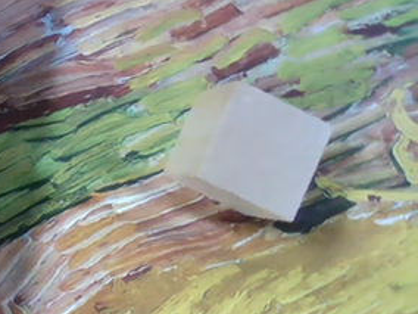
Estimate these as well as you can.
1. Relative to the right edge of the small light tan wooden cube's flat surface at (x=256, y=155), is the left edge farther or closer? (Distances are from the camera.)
Closer
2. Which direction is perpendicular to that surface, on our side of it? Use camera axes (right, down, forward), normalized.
(0.37, -0.01, -0.93)
